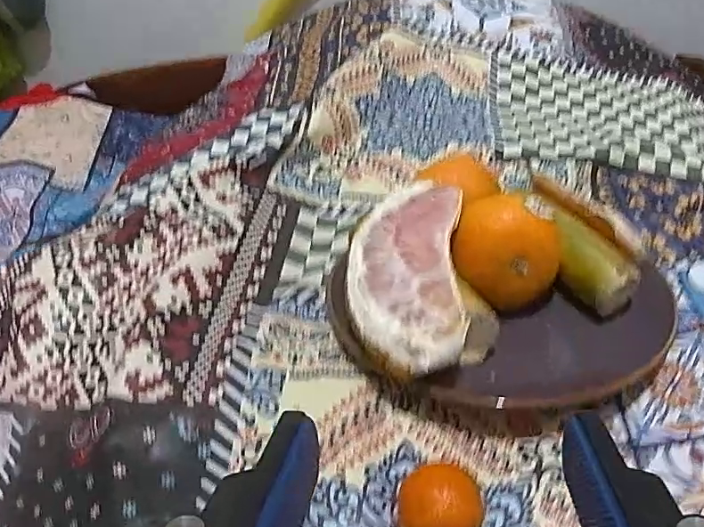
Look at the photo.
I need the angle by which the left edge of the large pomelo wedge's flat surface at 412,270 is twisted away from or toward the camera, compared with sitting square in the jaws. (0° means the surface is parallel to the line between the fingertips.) 0°
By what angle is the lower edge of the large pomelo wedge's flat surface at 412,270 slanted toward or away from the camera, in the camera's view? toward the camera by 43°
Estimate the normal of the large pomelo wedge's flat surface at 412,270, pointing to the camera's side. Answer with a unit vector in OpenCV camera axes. (-0.10, -0.69, -0.71)
